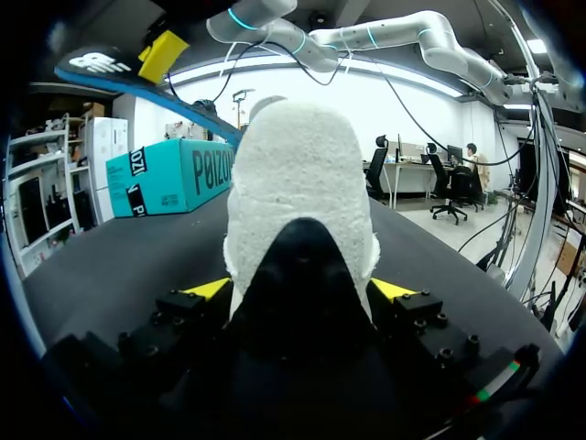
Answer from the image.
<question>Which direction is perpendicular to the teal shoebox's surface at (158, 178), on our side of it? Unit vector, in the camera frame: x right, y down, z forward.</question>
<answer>(0.04, 0.34, -0.94)</answer>
